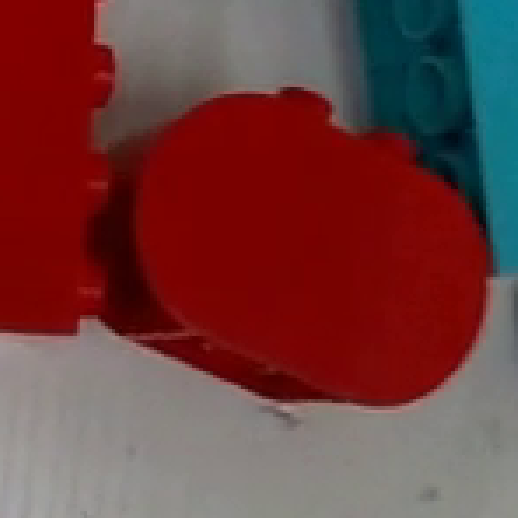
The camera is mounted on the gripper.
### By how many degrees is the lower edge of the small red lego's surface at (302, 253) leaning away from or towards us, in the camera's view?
4 degrees towards us

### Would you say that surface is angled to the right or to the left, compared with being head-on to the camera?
To the right

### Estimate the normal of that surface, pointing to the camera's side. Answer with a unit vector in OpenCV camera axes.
(0.43, -0.06, -0.90)

